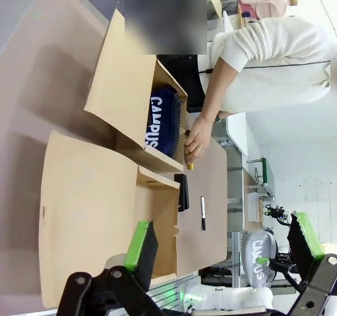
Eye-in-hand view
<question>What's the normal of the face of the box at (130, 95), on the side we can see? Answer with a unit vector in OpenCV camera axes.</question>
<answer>(0.92, -0.05, -0.39)</answer>
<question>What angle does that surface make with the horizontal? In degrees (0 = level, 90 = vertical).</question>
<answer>7 degrees</answer>
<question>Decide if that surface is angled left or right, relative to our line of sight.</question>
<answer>right</answer>
